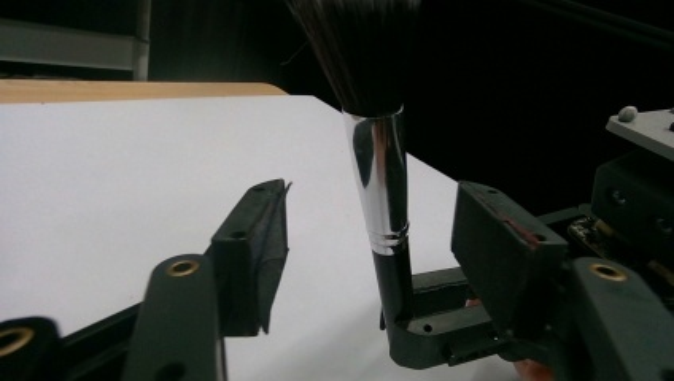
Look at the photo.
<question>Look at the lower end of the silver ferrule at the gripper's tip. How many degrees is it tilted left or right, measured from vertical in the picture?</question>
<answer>7 deg right</answer>
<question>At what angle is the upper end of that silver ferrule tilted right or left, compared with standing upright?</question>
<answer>27 deg left</answer>
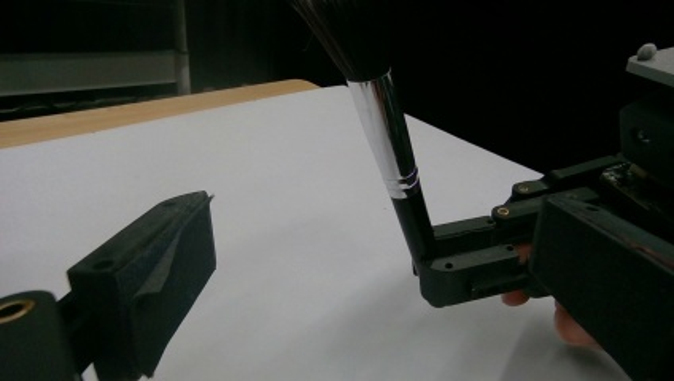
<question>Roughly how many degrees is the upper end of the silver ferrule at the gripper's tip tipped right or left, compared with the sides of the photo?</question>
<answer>18 deg left</answer>
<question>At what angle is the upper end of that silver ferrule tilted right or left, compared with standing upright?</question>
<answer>30 deg left</answer>
